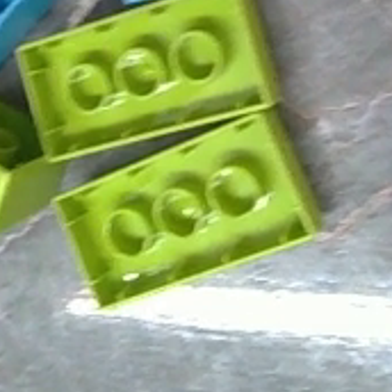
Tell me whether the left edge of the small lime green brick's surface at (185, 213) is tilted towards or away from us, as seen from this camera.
Away
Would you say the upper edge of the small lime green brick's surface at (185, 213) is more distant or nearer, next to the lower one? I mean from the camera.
Nearer
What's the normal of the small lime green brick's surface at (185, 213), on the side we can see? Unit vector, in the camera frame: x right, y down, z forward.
(-0.37, 0.32, -0.87)
